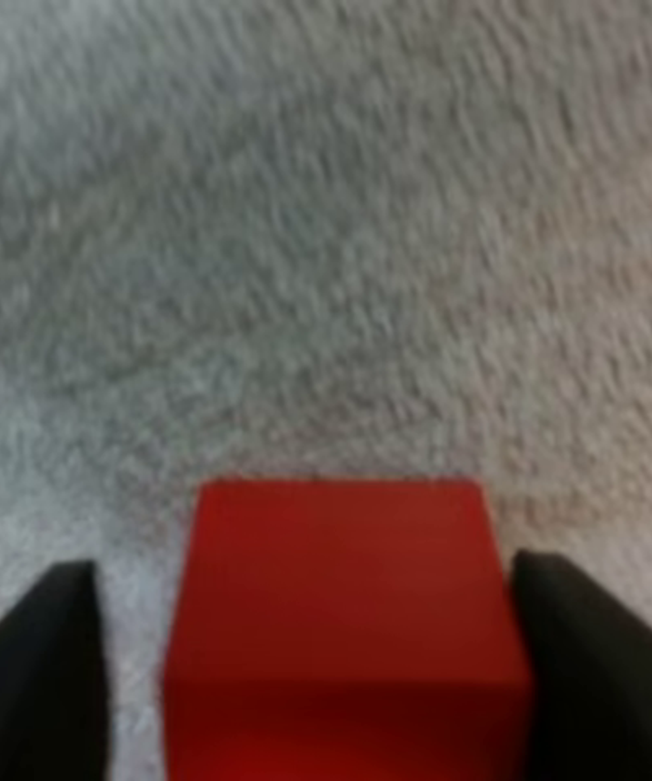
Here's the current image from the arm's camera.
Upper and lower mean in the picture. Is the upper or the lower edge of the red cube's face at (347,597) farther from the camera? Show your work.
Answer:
Normal (right, down, forward): [0.03, -0.90, -0.43]
Result: upper
